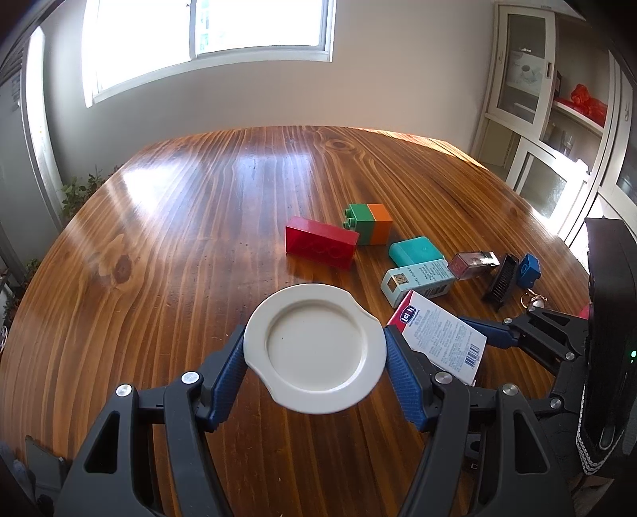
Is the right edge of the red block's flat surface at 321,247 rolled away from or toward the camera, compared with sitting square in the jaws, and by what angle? 21° toward the camera
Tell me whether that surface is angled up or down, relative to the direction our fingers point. down
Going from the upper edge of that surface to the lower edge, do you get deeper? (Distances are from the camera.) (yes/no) yes
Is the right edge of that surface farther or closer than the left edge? closer
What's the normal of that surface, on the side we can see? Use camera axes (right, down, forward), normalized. (-0.34, 0.65, -0.68)
